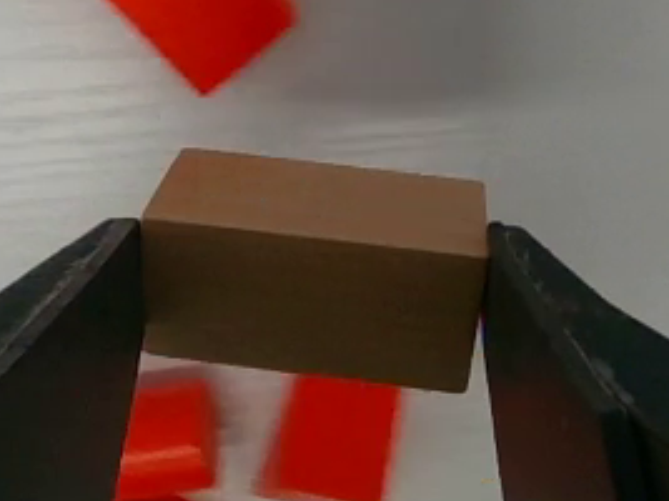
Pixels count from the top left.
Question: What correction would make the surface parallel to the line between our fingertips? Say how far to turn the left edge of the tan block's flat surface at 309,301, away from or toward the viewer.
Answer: turn it 5 deg toward the viewer

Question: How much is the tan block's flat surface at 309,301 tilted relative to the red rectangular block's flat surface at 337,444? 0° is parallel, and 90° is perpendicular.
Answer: 46 deg

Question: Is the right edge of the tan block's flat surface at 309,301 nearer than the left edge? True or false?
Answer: true

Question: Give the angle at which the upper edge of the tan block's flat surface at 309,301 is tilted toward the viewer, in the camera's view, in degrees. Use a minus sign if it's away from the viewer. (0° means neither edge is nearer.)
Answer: 31

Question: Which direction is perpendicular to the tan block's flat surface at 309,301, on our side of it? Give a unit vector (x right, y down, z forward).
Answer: x=-0.11, y=0.47, z=-0.88

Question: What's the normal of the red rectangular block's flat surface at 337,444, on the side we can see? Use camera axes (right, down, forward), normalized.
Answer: x=0.27, y=-0.22, z=-0.94

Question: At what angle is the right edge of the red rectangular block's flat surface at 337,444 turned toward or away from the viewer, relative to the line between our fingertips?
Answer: 17 deg away from the viewer

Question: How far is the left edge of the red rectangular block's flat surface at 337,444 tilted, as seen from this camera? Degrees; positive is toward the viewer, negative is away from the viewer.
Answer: 16

